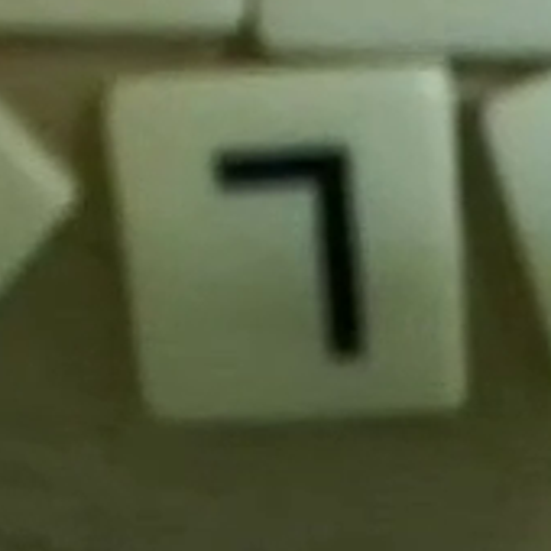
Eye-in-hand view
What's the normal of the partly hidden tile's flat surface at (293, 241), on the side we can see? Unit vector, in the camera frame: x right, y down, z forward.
x=-0.08, y=0.24, z=-0.97
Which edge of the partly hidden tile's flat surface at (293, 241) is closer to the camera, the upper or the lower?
the upper edge
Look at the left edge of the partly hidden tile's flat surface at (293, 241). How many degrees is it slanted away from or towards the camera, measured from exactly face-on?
away from the camera by 4 degrees
